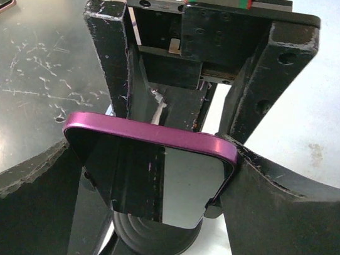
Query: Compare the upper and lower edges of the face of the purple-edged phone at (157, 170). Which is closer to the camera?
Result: The upper edge.
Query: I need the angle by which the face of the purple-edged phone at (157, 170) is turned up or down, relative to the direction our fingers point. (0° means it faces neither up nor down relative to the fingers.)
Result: Down by 2 deg.
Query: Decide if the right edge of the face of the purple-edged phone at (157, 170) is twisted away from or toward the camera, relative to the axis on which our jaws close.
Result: Toward the camera.
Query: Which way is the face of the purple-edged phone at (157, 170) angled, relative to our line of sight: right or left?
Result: Left.
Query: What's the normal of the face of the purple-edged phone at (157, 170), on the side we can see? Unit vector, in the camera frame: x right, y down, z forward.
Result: (-0.16, 0.83, -0.54)
